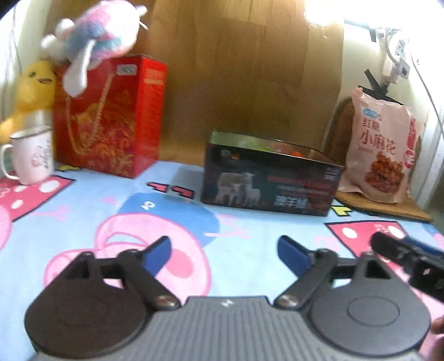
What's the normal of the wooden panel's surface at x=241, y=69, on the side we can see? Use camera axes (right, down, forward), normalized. x=-0.05, y=0.43, z=-0.90
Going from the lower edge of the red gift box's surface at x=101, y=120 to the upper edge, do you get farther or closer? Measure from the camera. Closer.
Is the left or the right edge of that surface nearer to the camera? The right edge.
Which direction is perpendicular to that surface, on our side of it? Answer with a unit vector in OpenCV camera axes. x=-0.11, y=0.38, z=-0.92
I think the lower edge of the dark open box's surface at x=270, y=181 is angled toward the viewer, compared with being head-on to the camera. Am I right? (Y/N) N
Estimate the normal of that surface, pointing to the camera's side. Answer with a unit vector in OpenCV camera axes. x=0.02, y=0.37, z=-0.93
